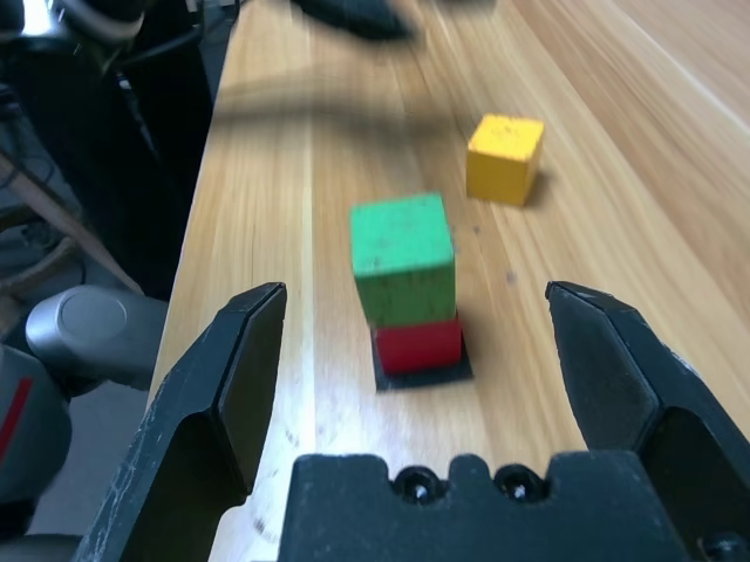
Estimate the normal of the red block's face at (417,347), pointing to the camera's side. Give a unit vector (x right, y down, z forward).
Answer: x=0.12, y=0.73, z=-0.67
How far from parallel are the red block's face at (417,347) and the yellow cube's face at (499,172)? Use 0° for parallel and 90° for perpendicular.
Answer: 34 deg
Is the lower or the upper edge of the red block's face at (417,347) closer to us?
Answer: Upper
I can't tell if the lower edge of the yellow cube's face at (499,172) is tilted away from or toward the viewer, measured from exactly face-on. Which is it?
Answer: Away
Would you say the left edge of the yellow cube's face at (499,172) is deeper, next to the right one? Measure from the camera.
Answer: Yes
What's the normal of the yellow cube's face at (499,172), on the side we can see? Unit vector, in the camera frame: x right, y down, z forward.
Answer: x=-0.45, y=0.72, z=-0.53
